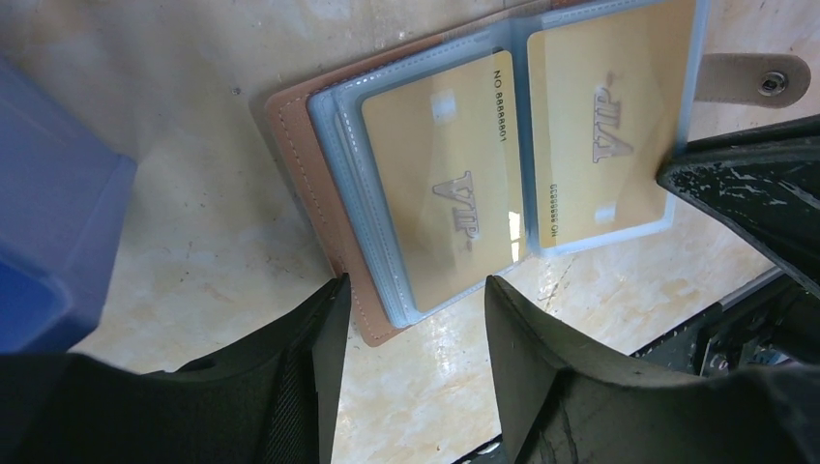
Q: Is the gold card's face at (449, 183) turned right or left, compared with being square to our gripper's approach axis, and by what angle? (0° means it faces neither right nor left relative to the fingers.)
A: 26° right
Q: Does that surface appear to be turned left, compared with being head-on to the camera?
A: nope
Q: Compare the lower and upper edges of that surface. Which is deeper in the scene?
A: lower
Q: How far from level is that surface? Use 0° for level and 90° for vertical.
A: 1°
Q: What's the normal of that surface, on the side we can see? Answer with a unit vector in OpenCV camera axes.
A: (0.40, 0.41, -0.82)
